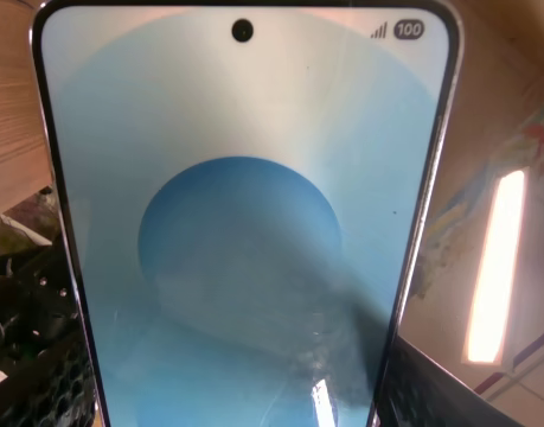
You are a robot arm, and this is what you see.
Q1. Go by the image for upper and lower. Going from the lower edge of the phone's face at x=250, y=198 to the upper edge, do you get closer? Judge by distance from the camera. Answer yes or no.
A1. yes

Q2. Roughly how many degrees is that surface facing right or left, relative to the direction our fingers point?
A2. 2 degrees left

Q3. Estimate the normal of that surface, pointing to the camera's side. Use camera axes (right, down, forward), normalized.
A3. x=0.05, y=0.38, z=-0.92

